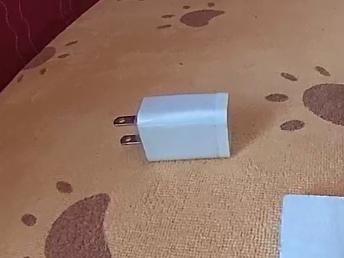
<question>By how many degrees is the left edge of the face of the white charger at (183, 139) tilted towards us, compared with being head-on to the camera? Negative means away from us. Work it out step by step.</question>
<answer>Normal (right, down, forward): (-0.15, 0.65, -0.75)
Result: -9</answer>
